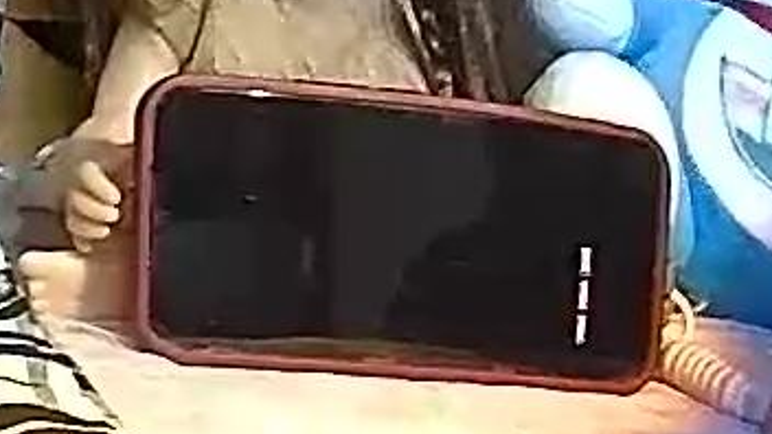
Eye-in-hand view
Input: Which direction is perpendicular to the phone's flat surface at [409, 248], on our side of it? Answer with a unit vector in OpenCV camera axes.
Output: (0.36, 0.02, -0.93)
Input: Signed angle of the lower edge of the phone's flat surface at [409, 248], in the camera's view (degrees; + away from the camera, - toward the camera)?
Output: 2
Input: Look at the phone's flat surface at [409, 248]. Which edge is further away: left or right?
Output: right
